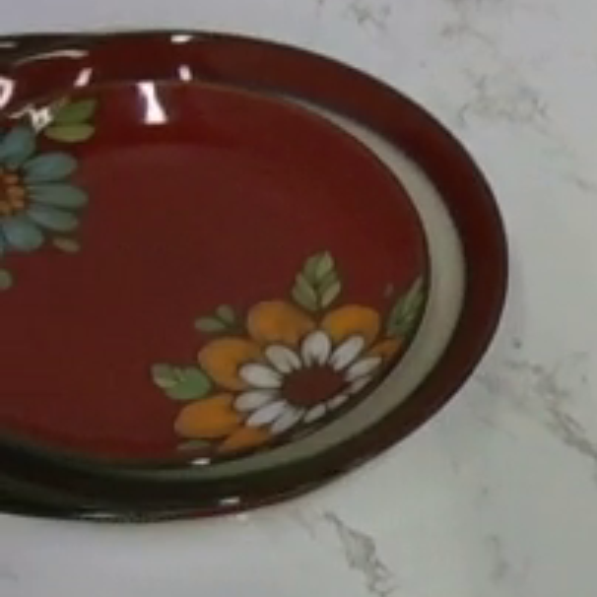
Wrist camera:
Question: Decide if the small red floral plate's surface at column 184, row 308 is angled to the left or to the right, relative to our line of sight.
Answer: Left

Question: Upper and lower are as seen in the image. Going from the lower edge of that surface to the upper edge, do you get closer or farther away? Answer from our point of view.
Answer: Farther away

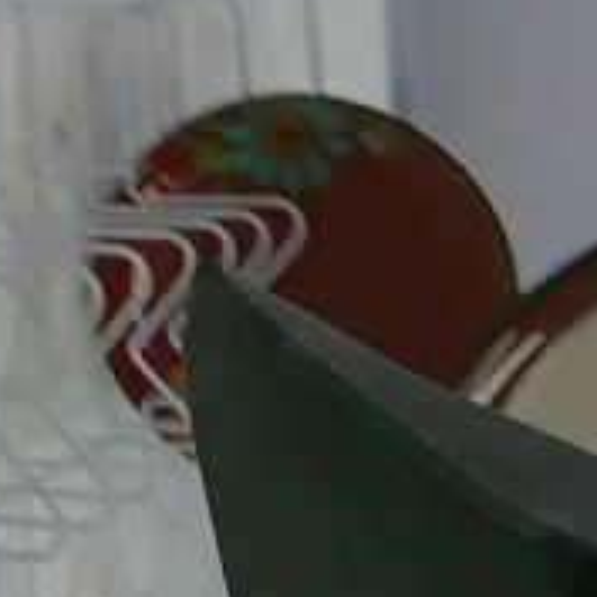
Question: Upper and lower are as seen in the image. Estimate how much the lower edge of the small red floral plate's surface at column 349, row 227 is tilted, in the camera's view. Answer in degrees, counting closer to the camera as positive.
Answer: -6

